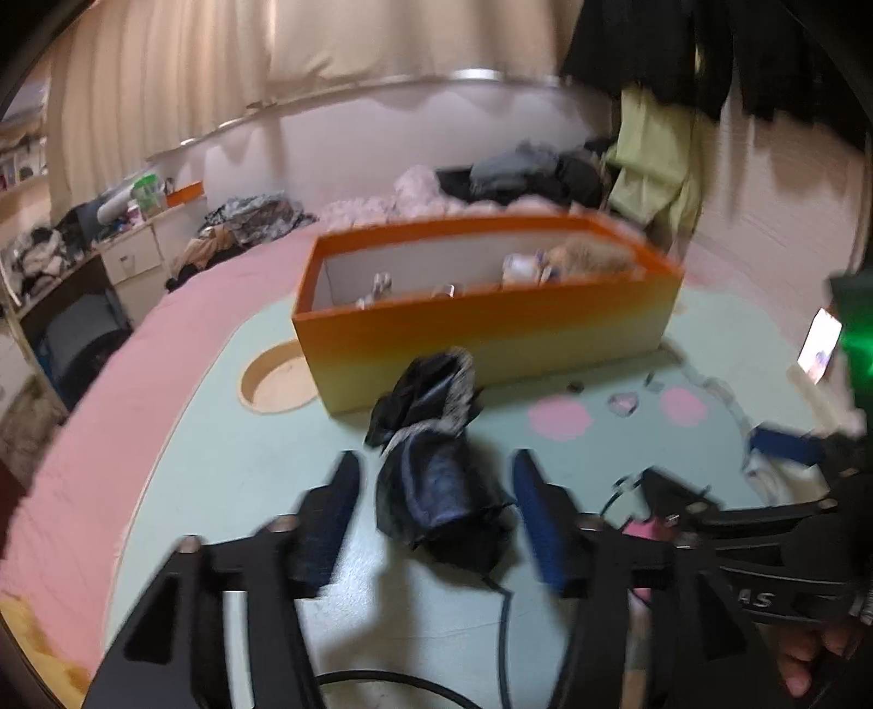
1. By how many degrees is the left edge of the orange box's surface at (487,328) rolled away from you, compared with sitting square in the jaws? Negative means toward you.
-12
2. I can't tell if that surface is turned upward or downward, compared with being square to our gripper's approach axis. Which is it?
down
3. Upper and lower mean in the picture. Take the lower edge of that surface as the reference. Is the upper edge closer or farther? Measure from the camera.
closer
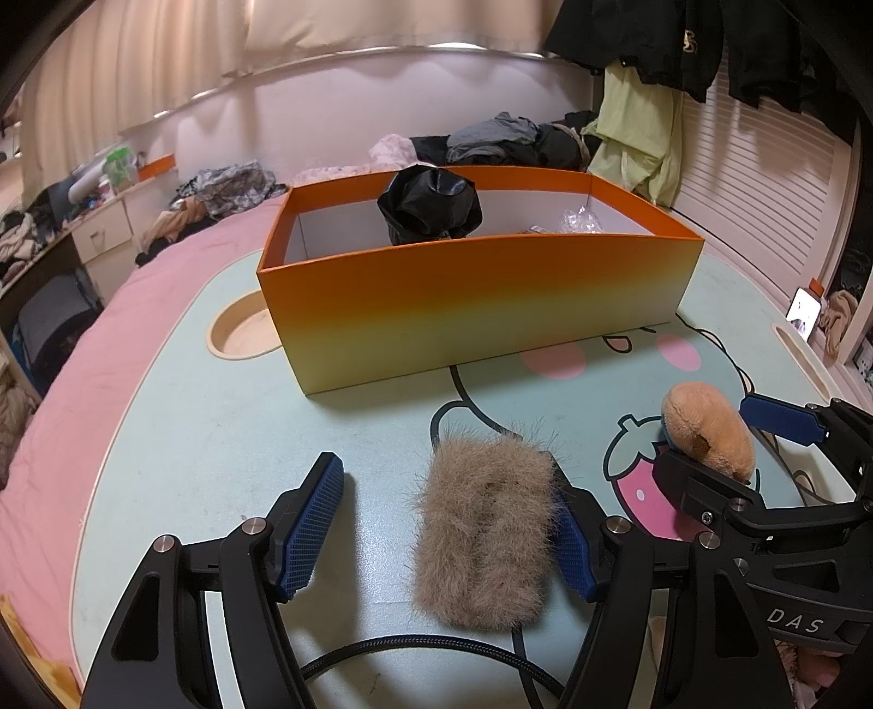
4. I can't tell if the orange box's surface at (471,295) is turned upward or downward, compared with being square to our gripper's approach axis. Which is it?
down
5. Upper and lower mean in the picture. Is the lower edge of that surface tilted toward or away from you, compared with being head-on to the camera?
away
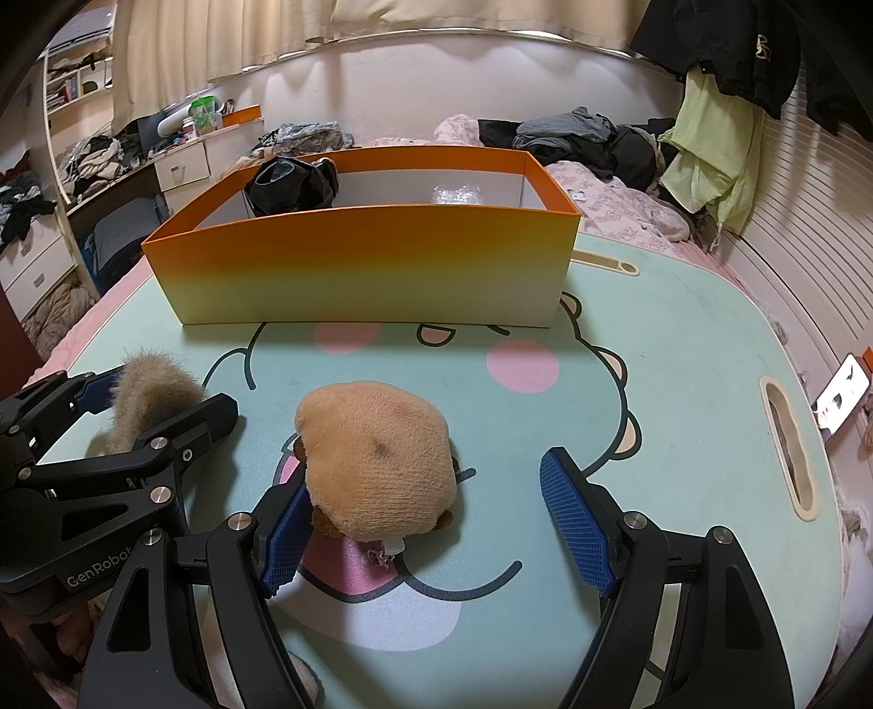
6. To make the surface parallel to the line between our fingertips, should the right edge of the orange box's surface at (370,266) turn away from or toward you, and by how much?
turn it away from me by 2°
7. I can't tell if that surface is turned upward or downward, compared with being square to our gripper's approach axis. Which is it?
down
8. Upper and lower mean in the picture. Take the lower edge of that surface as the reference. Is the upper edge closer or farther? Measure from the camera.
closer
